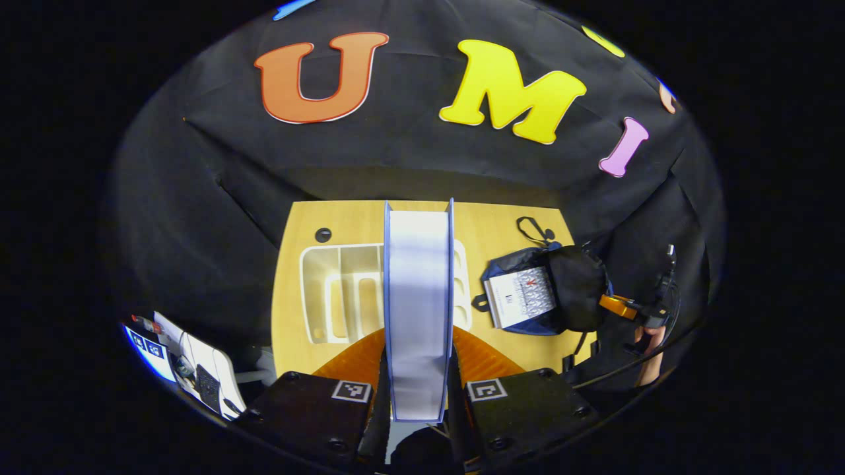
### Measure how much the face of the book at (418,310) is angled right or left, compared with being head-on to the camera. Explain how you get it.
Normal (right, down, forward): [0.04, -0.18, -0.98]
Result: Right by 1°

